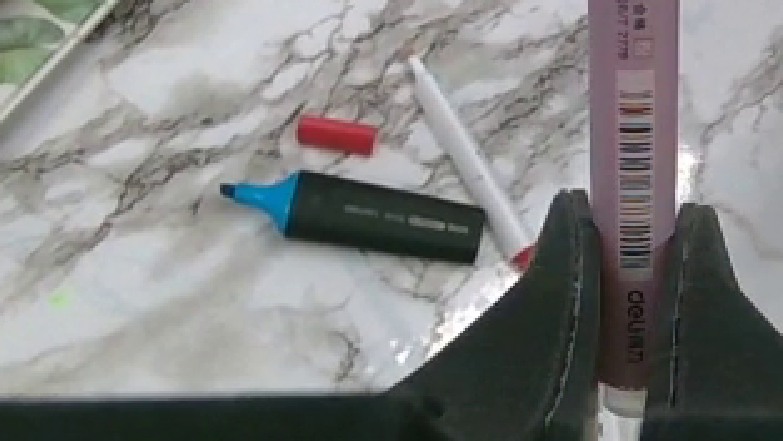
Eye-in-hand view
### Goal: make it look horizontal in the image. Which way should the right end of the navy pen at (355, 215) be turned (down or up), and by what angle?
turn it up by 10°

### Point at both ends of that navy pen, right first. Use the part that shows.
(482, 237) and (219, 192)

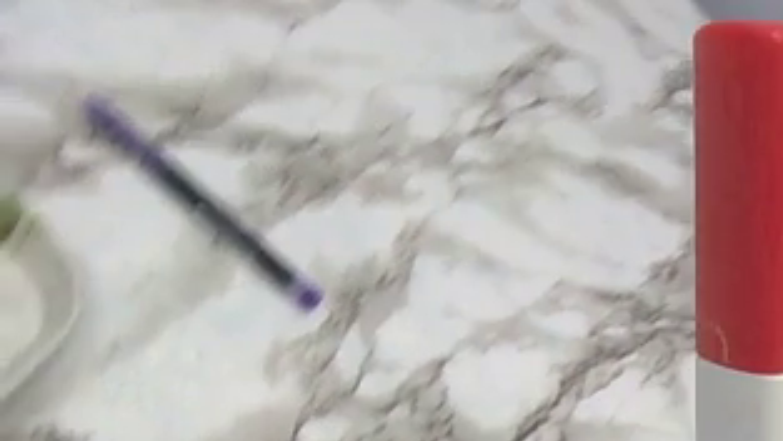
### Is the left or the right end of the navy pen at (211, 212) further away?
the left end

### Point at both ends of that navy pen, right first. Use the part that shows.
(317, 306) and (85, 102)

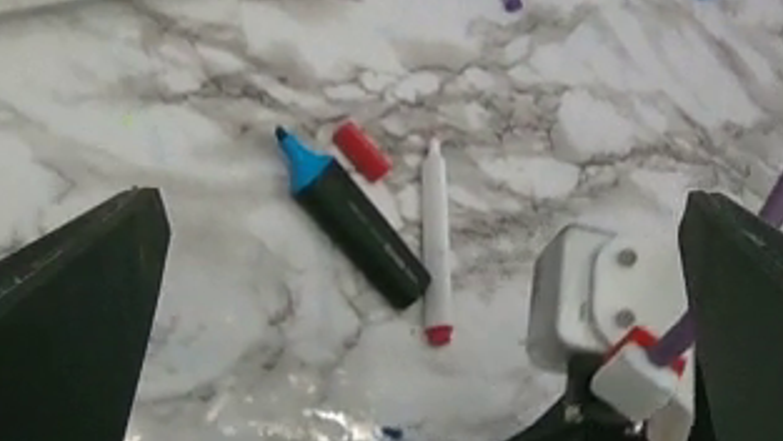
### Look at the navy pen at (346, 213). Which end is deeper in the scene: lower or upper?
the lower end

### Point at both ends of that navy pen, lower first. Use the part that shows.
(418, 297) and (275, 130)

